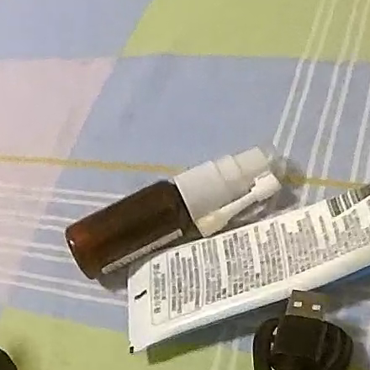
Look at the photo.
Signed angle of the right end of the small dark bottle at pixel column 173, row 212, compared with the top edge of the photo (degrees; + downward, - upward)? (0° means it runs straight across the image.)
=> -24
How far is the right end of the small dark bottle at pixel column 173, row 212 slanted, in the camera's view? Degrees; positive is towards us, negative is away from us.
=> -1
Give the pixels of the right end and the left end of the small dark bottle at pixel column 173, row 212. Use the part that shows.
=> column 274, row 168 and column 73, row 258
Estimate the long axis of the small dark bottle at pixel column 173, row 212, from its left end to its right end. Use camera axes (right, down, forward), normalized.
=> (0.92, -0.40, 0.05)
